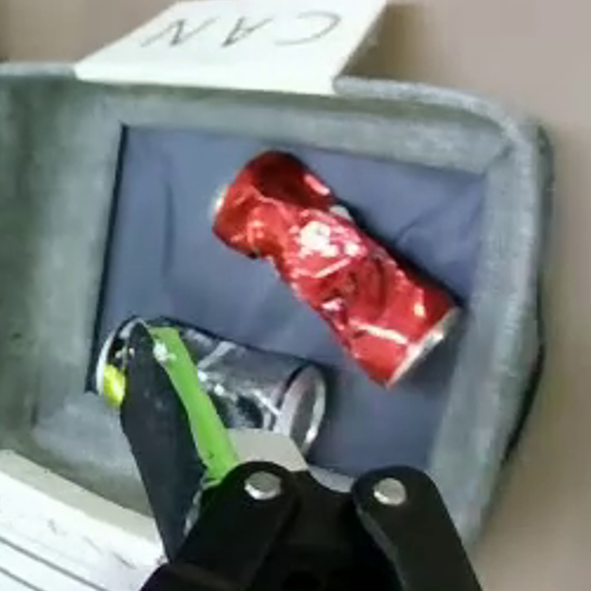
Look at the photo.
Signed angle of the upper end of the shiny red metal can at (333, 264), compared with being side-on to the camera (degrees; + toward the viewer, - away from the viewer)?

-20

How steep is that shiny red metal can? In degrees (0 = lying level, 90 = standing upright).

7°

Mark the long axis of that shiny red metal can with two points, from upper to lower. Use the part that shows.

(238, 170) and (424, 361)

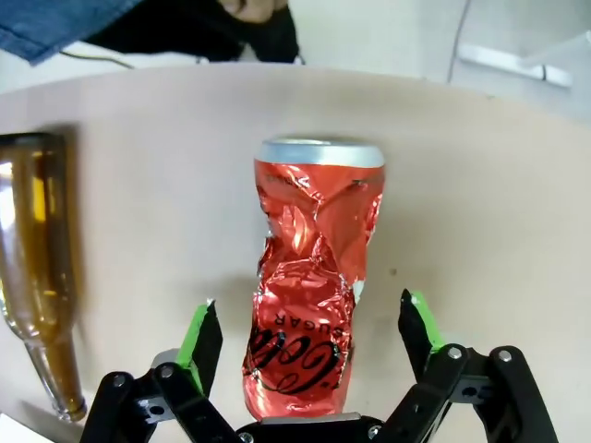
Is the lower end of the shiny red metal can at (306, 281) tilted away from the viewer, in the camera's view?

yes

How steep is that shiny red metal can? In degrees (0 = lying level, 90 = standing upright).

0°

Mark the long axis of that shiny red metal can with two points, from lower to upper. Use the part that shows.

(285, 423) and (325, 139)

